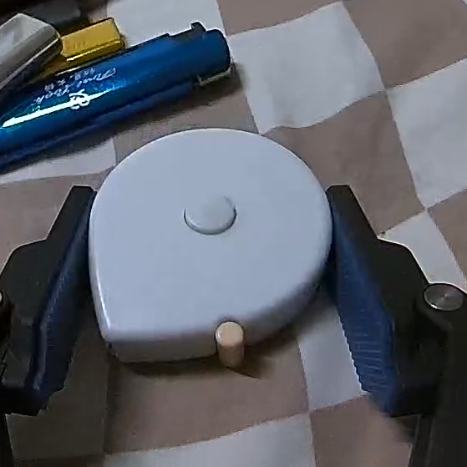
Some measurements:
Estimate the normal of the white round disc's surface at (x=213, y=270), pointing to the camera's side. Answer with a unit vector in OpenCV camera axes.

x=0.00, y=-0.48, z=-0.88

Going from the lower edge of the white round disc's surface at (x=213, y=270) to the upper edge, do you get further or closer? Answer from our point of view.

Further.

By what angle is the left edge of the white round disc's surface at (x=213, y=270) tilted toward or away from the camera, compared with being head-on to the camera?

2° away from the camera.

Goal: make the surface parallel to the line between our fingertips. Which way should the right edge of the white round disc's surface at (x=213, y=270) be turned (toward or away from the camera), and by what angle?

Turn it 2° away from the camera.

